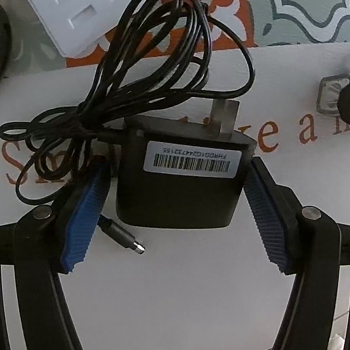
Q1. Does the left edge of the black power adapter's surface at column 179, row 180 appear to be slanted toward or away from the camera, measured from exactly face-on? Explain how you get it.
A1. Normal (right, down, forward): [0.19, 0.47, -0.86]
Result: toward

